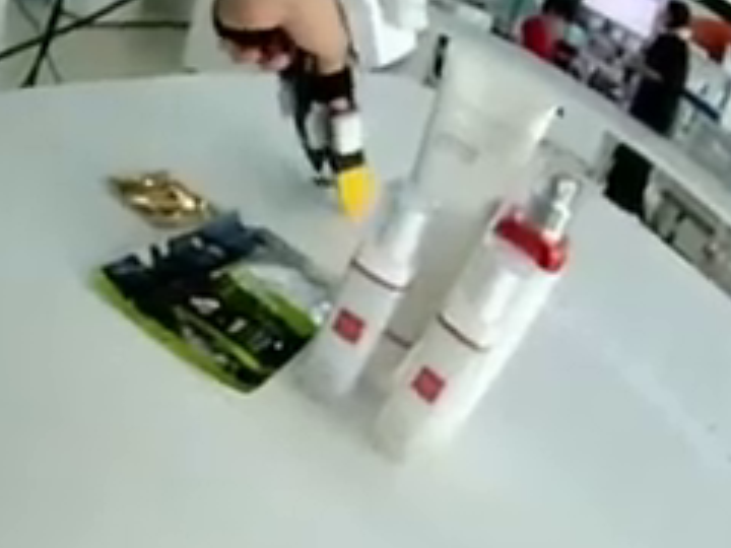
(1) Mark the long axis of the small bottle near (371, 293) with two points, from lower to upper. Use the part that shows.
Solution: (317, 393) and (419, 190)
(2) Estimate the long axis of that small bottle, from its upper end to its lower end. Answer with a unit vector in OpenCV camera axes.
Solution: x=-0.42, y=0.83, z=0.36
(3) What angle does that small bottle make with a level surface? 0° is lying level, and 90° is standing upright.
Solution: 84 degrees
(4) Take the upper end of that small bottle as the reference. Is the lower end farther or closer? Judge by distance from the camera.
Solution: farther
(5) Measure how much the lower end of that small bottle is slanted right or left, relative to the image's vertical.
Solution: left by 27 degrees
